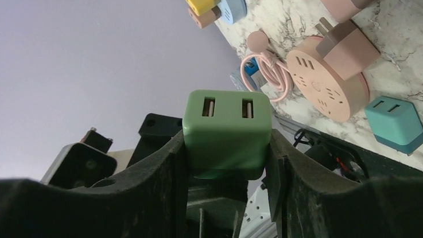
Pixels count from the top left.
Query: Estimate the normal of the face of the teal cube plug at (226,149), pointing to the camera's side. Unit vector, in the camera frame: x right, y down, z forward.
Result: (-0.07, 0.69, -0.72)
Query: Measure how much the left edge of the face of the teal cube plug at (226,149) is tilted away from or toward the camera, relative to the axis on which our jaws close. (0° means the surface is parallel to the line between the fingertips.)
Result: 0 deg
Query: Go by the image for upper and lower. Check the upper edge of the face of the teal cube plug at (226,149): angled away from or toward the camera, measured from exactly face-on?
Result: toward
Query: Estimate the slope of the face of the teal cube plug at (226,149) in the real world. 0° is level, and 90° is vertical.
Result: 63 deg
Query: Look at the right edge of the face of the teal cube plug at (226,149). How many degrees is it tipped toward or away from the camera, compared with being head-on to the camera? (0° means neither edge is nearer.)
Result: toward by 2 deg
